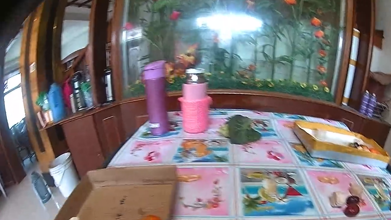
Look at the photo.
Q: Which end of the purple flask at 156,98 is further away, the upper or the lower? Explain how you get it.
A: Ends: lower 159,135; upper 154,61
Axis, upper to lower (right, down, forward): (0.03, 0.97, 0.25)
Result: The lower end
